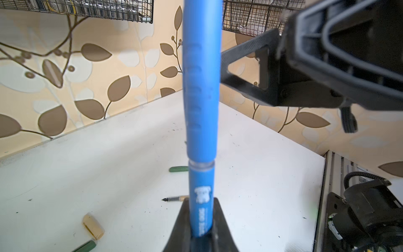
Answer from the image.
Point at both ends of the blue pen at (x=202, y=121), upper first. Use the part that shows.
(x=202, y=0) and (x=201, y=237)
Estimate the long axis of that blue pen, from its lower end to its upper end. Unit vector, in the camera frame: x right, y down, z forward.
x=0.00, y=-0.94, z=-0.33
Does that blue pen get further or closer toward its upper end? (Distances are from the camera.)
Closer
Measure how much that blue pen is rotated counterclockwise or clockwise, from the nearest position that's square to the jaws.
0 degrees
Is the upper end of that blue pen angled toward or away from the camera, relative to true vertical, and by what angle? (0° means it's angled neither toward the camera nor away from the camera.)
19 degrees away
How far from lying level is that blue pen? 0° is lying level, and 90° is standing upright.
69 degrees
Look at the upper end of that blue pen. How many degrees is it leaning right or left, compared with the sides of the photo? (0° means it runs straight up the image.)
0 degrees
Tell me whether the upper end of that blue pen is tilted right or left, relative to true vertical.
Left
